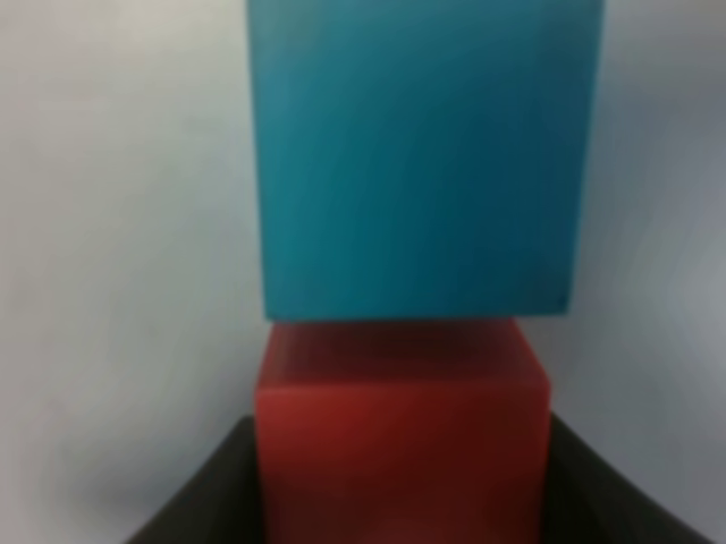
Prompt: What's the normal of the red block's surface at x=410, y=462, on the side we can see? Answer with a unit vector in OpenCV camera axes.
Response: [0.07, 0.22, -0.97]

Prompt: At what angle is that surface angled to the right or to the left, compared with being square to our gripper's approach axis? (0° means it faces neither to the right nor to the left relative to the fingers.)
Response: 2 degrees right

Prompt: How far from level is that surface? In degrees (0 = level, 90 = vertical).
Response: 2 degrees

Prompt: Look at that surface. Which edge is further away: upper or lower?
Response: lower

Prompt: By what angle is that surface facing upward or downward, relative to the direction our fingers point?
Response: 10 degrees up

